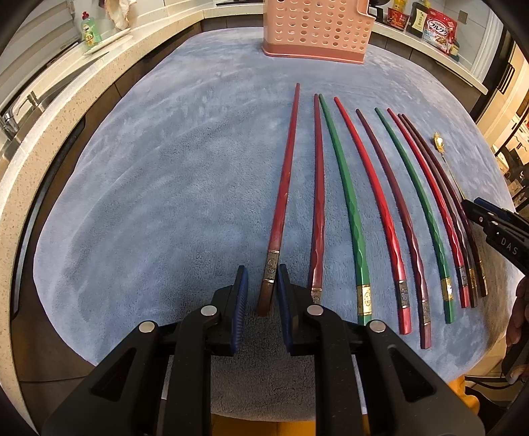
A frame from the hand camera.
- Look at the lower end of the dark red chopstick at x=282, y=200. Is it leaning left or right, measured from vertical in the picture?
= Left.
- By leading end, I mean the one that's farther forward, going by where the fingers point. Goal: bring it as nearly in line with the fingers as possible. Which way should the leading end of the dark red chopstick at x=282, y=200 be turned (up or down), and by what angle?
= Turn it 51 degrees down.
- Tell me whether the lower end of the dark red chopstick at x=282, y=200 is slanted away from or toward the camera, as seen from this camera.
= Toward.
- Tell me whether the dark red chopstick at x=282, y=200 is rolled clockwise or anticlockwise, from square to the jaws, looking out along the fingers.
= Clockwise.
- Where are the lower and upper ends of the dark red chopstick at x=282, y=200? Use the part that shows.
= x=261, y=317 and x=298, y=83
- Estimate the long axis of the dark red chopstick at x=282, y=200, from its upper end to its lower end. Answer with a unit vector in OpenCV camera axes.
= [-0.17, 0.90, -0.40]
